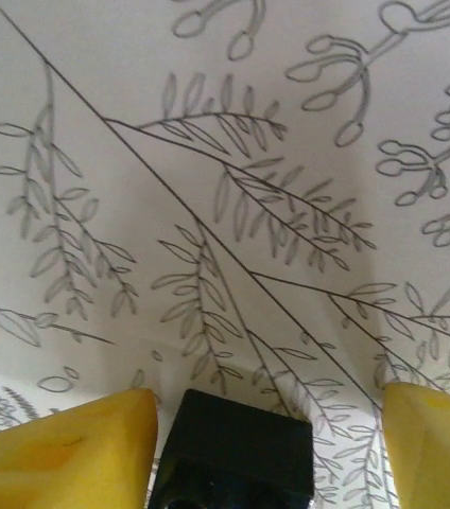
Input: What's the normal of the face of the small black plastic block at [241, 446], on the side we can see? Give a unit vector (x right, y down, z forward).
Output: [0.19, -0.85, -0.48]
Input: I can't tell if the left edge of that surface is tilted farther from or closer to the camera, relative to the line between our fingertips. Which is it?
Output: Closer.
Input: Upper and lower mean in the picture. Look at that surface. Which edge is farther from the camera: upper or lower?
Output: Upper.
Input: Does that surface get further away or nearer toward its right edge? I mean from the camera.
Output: Further away.
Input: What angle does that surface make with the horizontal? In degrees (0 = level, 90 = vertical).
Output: 84°.
